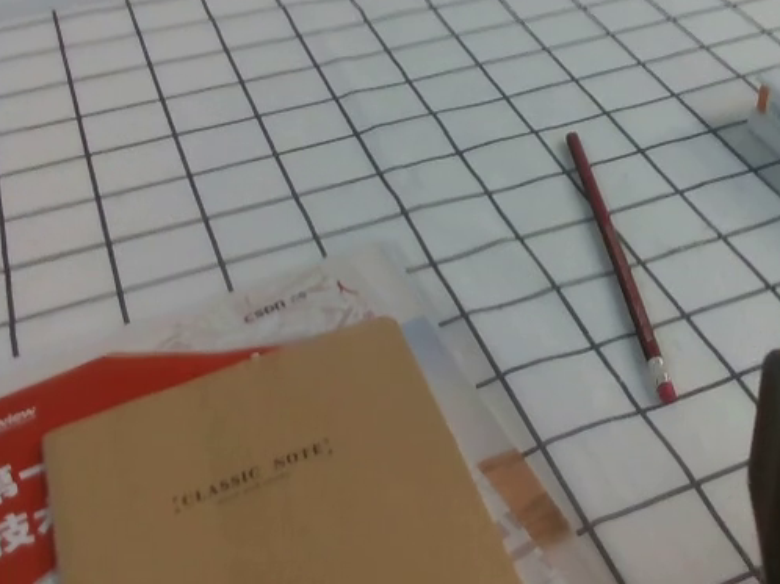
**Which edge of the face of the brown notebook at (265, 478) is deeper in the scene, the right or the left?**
The left edge.

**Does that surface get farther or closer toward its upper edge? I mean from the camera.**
Farther.

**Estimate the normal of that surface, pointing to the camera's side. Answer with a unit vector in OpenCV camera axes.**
[-0.11, -0.67, -0.73]

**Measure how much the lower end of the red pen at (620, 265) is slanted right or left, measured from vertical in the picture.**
20 degrees right.

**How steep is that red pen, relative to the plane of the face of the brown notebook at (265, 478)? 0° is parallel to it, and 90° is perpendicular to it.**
1 degree.

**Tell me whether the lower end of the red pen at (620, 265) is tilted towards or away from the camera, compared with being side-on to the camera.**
Towards the camera.

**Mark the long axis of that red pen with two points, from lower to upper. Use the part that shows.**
(671, 402) and (571, 132)

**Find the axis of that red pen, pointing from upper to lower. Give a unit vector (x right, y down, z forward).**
[0.08, 0.72, -0.69]

